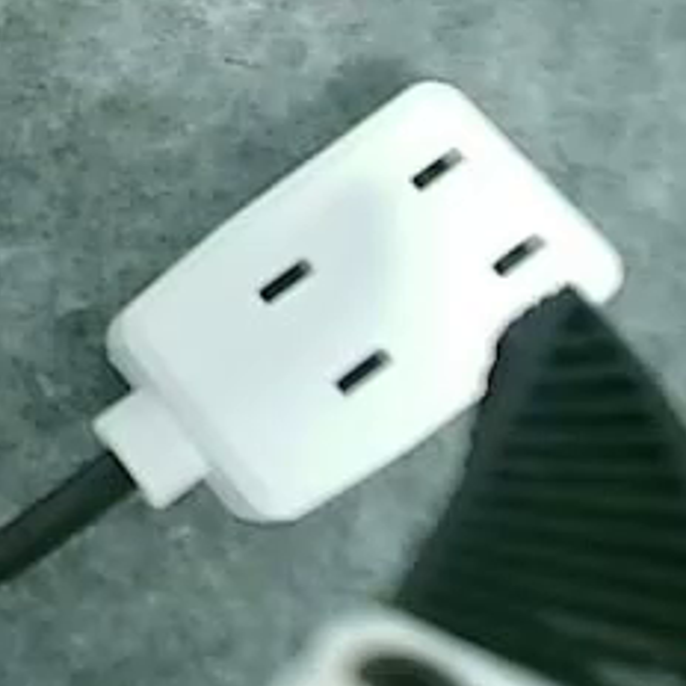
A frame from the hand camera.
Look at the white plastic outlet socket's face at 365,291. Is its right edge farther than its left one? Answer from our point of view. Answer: Yes
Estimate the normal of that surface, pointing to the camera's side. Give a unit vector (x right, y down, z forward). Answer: x=0.25, y=-0.13, z=-0.96
